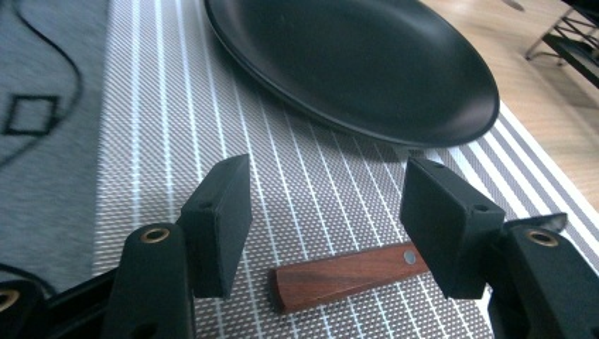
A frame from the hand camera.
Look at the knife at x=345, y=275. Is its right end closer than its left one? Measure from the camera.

no

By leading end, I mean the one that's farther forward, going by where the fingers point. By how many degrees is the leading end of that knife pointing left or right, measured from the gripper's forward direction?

65° right

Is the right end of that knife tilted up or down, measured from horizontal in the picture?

up

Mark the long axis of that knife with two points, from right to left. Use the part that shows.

x=423, y=254 and x=269, y=296

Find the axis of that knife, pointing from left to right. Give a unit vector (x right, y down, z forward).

(0.90, -0.08, 0.42)

